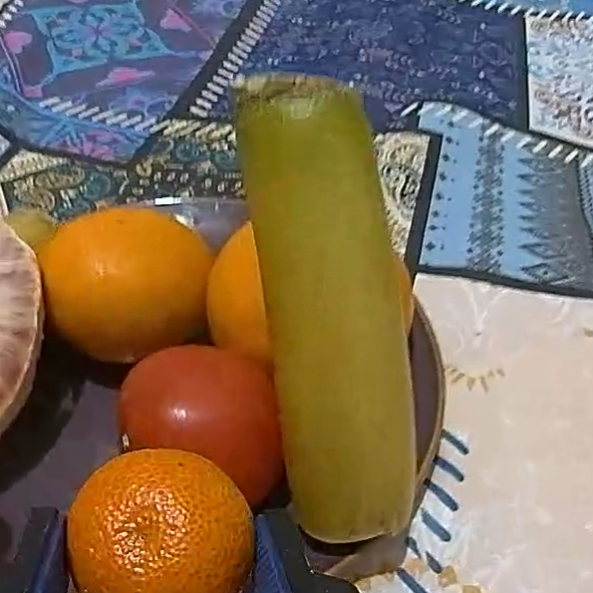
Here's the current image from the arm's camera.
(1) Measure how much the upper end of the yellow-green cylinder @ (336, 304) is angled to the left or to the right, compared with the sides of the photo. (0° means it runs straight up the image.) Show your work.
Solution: Ends: upper (291, 71); lower (361, 541)
Result: to the left by 8°
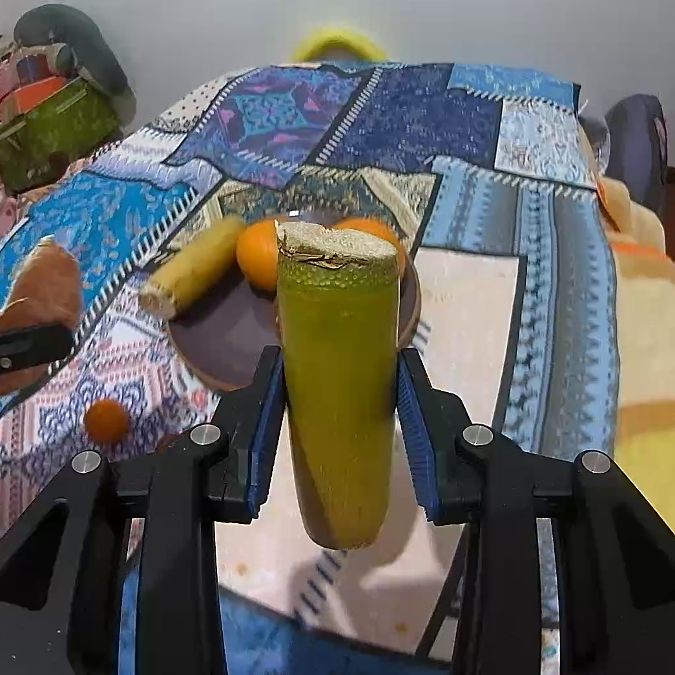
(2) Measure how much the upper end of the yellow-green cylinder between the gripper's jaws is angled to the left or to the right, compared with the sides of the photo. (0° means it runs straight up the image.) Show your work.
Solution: Ends: upper (334, 220); lower (345, 548)
Result: to the left by 2°
